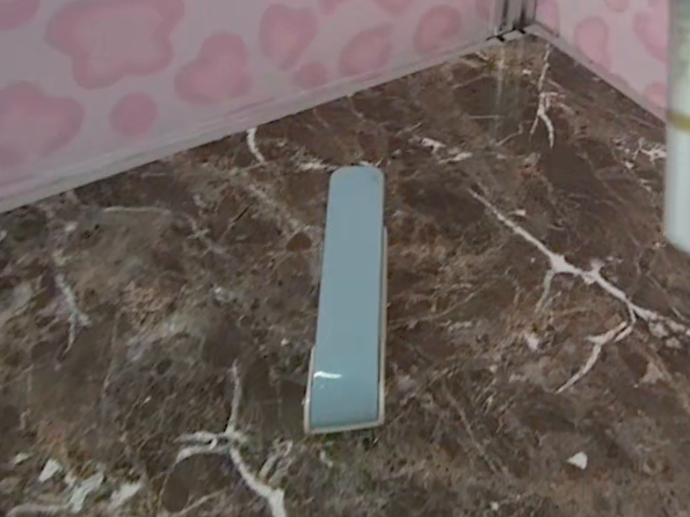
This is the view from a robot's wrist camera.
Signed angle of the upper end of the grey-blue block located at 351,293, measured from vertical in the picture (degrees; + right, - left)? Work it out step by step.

Ends: upper 358,166; lower 343,431
Result: 3

